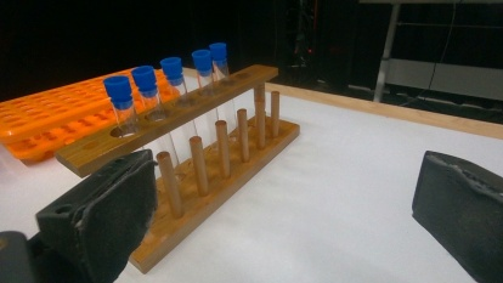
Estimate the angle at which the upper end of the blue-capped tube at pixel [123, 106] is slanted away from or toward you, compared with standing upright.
toward me by 9 degrees
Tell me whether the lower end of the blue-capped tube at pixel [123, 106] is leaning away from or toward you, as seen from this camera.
away from me
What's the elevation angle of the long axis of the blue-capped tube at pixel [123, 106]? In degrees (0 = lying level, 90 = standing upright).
80 degrees
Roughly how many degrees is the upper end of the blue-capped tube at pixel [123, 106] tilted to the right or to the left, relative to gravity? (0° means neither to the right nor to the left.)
to the right by 2 degrees
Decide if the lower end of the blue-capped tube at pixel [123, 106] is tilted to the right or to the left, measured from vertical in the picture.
to the right
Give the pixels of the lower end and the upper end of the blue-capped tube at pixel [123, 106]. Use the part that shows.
[131, 135] and [115, 75]
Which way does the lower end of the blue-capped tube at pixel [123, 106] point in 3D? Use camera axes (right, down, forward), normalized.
(-0.06, 0.79, 0.61)
